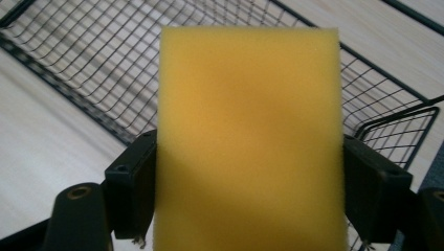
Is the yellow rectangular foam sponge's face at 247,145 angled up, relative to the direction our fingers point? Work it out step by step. Normal (right, down, forward): x=0.02, y=-0.07, z=-1.00
Fingers: x=-0.01, y=-0.31, z=0.95
Result: yes
